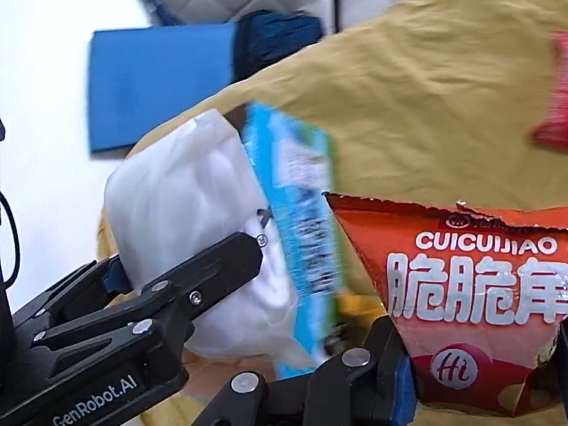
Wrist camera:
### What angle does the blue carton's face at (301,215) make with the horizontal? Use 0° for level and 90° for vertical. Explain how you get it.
Normal (right, down, forward): [0.70, -0.21, -0.68]
Up: [-0.75, -0.08, -0.66]
Result: 86 deg

